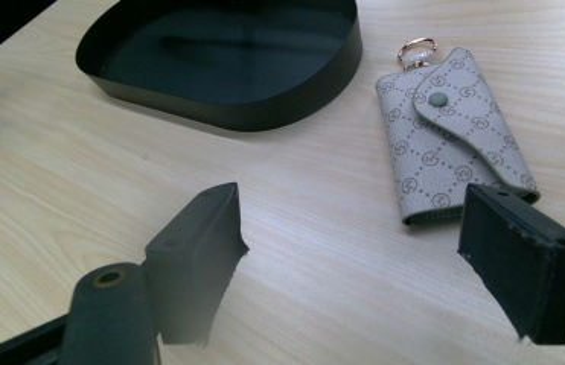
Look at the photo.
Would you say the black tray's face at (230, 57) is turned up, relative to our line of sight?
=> Yes.
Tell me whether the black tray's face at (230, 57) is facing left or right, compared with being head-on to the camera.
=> Left.
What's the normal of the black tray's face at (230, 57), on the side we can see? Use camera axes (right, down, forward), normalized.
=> (-0.35, -0.49, -0.80)
